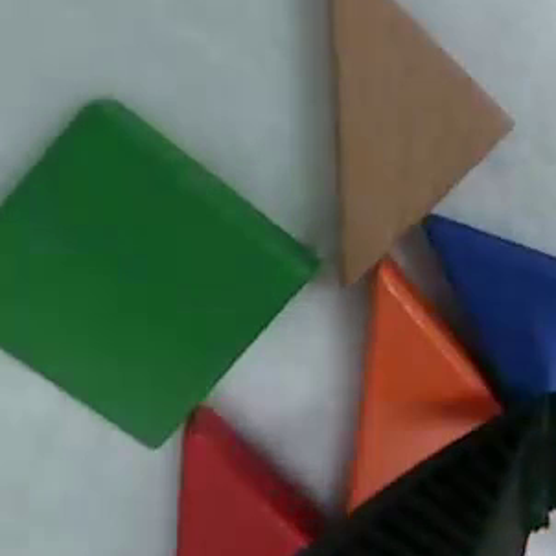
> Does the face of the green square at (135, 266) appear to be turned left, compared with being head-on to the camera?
Yes
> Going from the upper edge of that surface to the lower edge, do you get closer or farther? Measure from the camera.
Farther
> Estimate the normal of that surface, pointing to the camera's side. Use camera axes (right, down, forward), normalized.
x=-0.20, y=0.26, z=-0.95
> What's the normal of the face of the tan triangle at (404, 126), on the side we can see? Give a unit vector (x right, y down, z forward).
x=-0.19, y=0.23, z=-0.95
